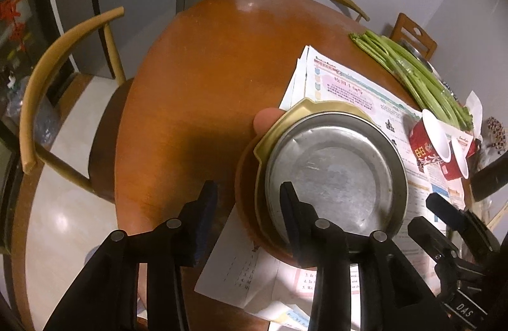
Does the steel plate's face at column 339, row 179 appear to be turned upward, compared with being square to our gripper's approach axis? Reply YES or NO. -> YES
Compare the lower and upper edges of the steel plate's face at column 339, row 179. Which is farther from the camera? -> Upper.
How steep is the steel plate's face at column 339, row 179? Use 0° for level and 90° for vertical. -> 13°.
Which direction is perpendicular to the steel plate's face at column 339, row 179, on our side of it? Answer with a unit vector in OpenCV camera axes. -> [0.06, -0.25, -0.97]
